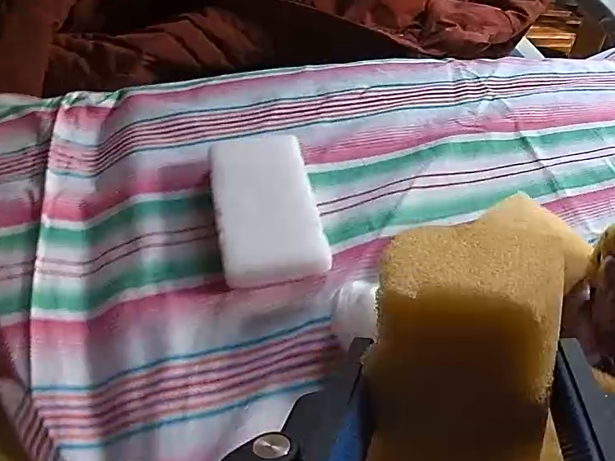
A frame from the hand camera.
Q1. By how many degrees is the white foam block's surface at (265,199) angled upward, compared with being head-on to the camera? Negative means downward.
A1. 40

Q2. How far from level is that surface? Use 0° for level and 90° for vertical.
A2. 1°.

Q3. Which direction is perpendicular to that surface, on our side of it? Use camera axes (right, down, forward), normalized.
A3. x=0.04, y=-0.60, z=-0.80

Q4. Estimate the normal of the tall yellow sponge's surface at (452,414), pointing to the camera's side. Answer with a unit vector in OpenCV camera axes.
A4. x=-0.48, y=0.28, z=-0.83

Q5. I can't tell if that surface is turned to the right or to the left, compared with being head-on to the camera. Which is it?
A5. Left.

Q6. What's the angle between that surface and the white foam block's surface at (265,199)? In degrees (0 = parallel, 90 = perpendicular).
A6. 61°.

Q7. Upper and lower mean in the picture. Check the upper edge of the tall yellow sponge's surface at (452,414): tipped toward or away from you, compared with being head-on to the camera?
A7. Toward.

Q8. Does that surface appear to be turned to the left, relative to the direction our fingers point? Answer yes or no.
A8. Yes.

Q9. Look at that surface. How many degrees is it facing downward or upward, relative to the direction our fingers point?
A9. 0°.

